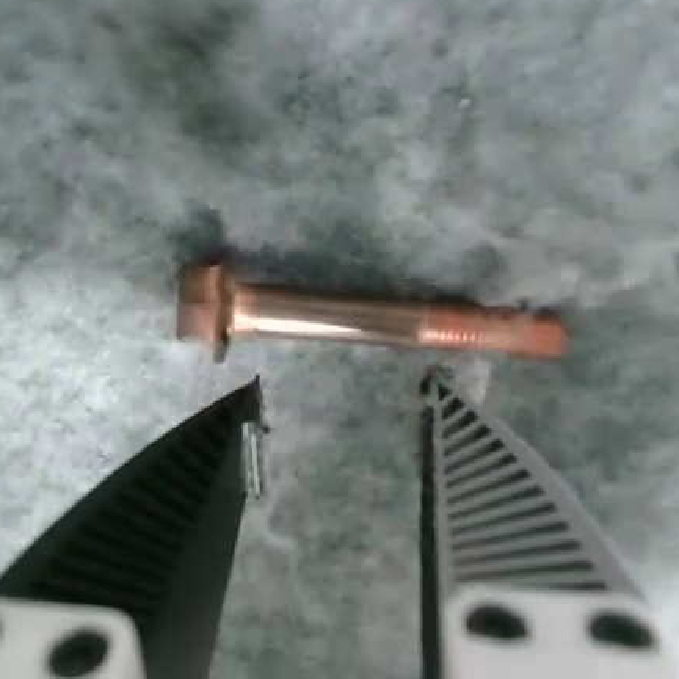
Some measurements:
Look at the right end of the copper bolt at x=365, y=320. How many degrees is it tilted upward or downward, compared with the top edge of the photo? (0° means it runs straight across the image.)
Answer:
4° down
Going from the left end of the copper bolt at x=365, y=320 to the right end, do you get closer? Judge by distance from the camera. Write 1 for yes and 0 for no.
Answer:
0
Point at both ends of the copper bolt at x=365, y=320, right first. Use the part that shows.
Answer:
x=567, y=335 and x=176, y=306
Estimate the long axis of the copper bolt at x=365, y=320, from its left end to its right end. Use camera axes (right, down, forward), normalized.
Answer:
[0.97, 0.07, 0.25]
